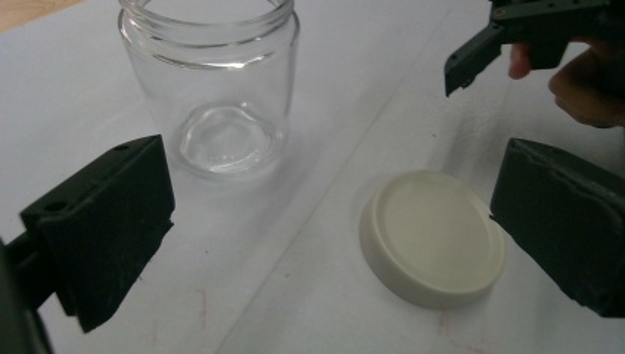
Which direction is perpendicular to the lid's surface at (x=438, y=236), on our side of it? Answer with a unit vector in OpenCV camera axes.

x=0.12, y=-0.59, z=-0.80

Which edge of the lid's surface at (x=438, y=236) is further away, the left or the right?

right

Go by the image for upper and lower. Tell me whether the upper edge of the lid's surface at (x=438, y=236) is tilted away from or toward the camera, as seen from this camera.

away

